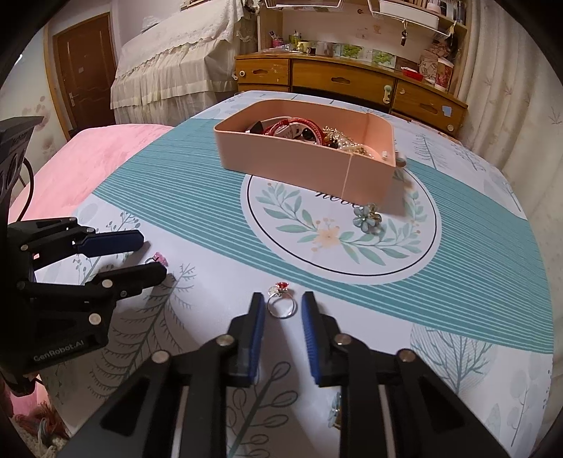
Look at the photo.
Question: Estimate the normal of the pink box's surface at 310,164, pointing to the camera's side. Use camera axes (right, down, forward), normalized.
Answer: [-0.41, 0.69, -0.59]

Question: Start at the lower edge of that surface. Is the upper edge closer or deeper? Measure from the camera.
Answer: Closer.

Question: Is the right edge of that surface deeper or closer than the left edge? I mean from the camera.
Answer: Closer.

